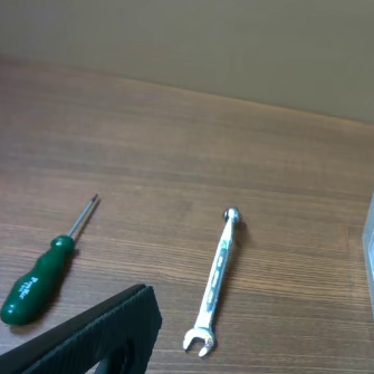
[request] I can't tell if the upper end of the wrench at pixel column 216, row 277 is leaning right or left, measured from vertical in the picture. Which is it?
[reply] right
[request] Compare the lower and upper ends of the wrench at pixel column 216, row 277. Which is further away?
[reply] upper
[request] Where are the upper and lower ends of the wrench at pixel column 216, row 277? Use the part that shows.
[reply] column 235, row 207 and column 195, row 355
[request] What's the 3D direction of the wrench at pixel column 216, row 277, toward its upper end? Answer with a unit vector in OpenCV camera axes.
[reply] x=0.27, y=-0.64, z=0.72
